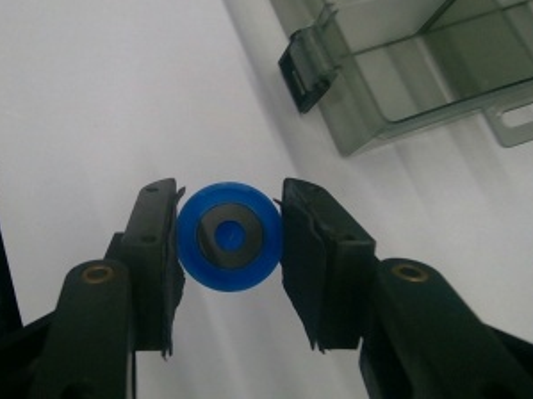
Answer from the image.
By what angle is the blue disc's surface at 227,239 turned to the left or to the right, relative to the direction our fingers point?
0 deg
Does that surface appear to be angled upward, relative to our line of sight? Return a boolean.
false
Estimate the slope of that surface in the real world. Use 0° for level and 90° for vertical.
16 deg
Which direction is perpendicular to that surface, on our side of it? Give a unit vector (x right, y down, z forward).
(0.19, 0.08, -0.98)
